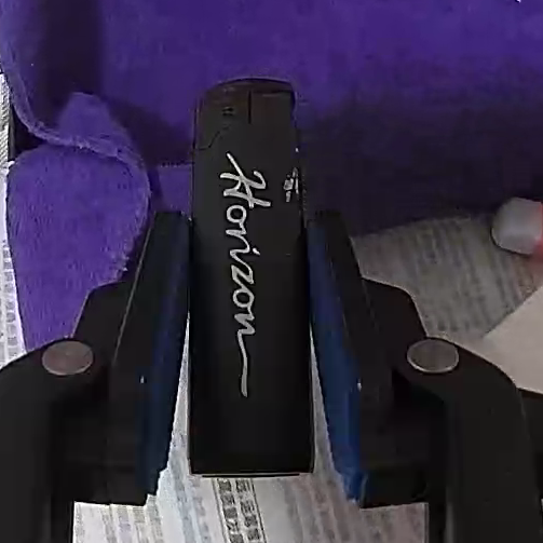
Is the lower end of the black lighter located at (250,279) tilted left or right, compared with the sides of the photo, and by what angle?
1° left.
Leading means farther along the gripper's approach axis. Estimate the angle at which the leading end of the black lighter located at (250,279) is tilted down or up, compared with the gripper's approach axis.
44° up.
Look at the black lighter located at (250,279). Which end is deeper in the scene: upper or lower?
Upper.
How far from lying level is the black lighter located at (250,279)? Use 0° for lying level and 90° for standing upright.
6°.
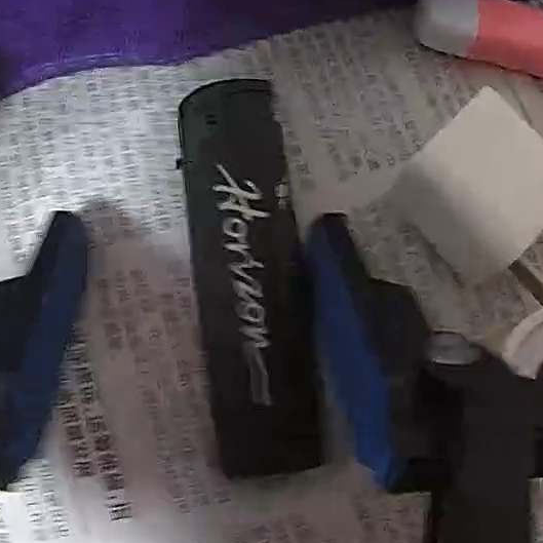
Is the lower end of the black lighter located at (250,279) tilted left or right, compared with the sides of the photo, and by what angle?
9° right.
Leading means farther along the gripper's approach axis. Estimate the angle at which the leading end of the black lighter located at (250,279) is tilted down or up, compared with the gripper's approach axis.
45° up.
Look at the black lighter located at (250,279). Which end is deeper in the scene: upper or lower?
Upper.
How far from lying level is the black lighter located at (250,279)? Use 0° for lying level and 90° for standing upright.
1°.
